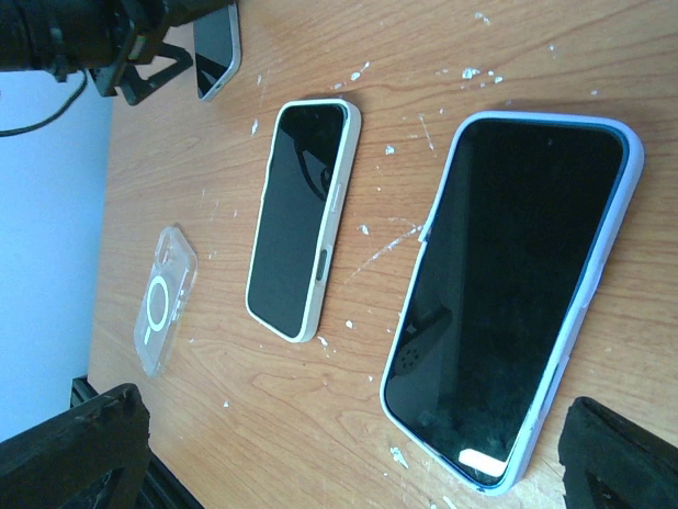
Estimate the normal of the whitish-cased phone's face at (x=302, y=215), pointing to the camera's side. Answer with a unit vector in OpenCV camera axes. (-0.74, -0.07, -0.67)
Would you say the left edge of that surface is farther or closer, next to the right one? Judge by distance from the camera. farther
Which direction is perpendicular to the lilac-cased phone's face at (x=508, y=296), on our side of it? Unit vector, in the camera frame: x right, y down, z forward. (-0.75, -0.08, -0.66)
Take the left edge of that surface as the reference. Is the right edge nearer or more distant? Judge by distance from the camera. nearer
